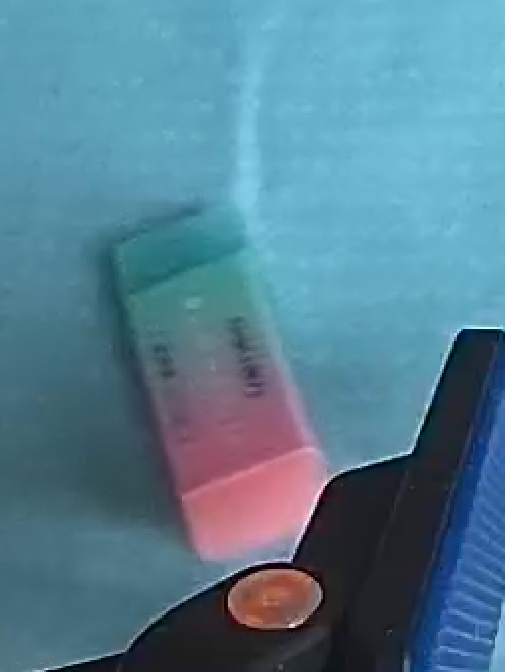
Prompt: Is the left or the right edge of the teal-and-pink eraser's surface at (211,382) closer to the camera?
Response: Right

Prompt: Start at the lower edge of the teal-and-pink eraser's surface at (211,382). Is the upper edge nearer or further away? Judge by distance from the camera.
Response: Further away

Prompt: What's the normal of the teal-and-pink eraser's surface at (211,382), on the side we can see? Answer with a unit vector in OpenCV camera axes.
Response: [-0.35, -0.28, -0.89]

